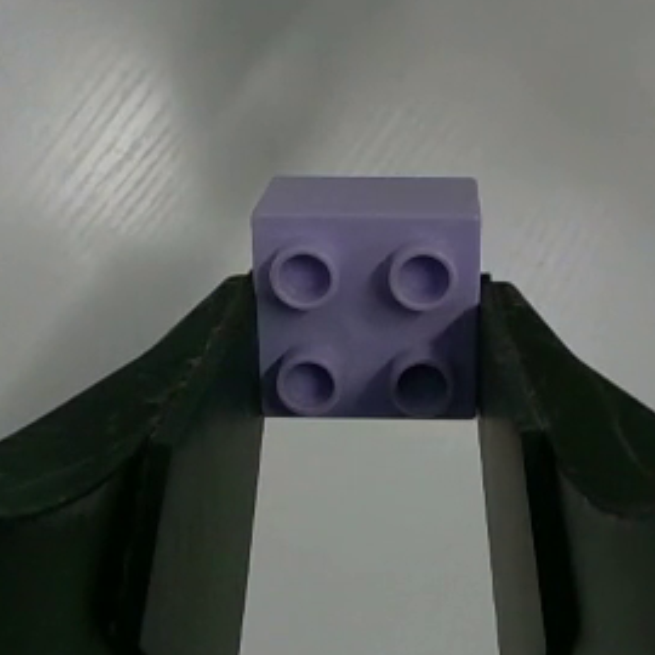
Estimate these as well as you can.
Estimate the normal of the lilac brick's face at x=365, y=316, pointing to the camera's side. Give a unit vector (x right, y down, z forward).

x=-0.09, y=0.37, z=-0.93

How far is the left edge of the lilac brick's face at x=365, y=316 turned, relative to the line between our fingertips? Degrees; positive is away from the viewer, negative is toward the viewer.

1

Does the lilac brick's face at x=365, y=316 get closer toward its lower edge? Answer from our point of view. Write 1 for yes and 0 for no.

0

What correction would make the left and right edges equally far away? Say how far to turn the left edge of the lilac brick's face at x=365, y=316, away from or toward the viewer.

turn it toward the viewer by 3°

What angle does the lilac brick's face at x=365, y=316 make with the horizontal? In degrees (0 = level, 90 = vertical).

28°

